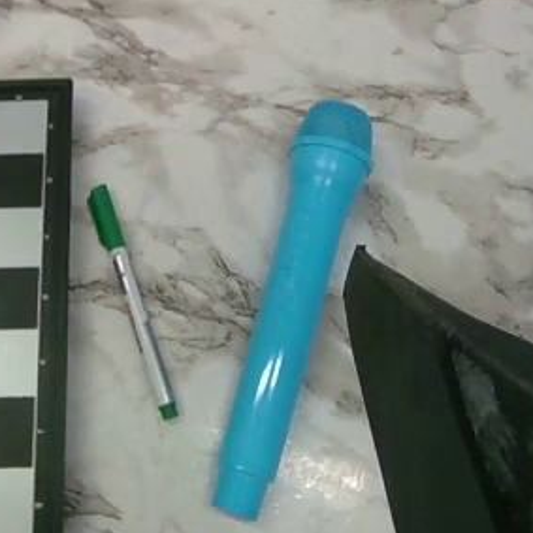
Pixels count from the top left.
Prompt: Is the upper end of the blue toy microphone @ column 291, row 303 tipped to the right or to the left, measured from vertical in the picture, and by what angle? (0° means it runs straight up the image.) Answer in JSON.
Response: {"direction": "right", "degrees": 14}

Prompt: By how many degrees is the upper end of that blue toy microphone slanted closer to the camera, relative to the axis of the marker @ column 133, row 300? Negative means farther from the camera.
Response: -3

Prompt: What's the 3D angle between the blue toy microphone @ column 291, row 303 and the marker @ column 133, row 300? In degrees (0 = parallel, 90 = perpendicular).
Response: 36 degrees

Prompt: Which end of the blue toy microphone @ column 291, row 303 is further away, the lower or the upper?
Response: upper

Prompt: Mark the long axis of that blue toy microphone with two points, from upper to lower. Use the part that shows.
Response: column 341, row 102 and column 237, row 517

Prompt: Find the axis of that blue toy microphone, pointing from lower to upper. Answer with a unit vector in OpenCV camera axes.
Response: [0.25, -0.94, 0.24]

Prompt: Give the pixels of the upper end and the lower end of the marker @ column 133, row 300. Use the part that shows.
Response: column 95, row 187 and column 172, row 418

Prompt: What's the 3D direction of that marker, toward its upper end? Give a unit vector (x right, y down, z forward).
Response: [-0.36, -0.91, 0.21]

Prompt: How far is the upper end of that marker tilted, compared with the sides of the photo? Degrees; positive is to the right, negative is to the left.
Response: -18

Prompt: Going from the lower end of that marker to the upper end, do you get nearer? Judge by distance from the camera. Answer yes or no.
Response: no

